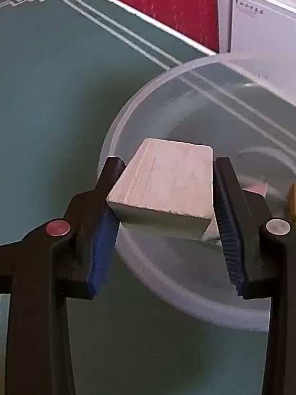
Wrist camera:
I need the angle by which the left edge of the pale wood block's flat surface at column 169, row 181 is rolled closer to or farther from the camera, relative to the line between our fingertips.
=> 3° closer
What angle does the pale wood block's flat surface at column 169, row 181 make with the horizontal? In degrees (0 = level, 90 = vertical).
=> 23°
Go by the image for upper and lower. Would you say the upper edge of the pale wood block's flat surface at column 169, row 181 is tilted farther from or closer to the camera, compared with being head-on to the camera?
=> farther
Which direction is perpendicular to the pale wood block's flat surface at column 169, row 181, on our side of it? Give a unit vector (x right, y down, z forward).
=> (0.03, -0.76, -0.64)
